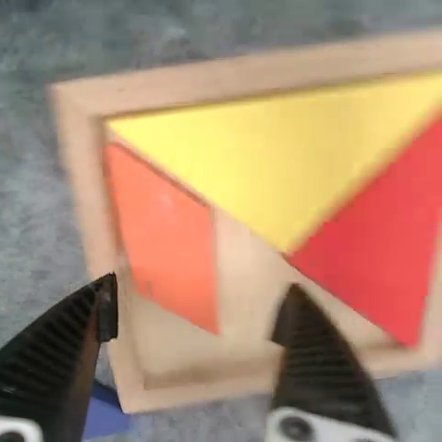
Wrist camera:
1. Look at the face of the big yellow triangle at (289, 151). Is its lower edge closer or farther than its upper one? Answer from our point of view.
Farther.
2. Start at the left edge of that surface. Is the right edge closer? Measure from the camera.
No.
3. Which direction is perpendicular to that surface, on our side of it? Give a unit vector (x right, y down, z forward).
[0.22, 0.40, -0.89]
